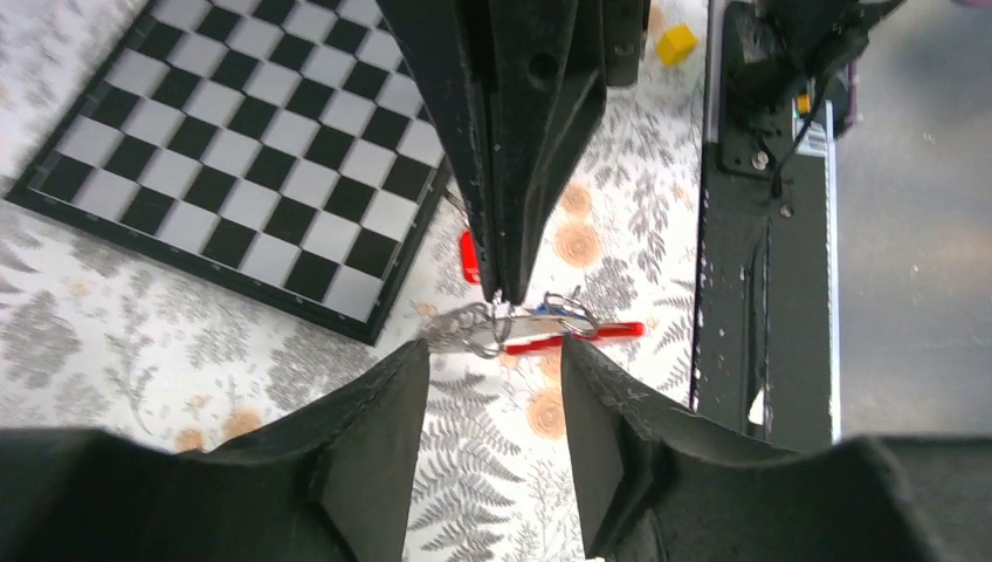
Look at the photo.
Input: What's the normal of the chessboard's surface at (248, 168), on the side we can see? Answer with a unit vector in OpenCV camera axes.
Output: x=0.08, y=-0.26, z=-0.96
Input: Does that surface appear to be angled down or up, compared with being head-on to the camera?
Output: Up
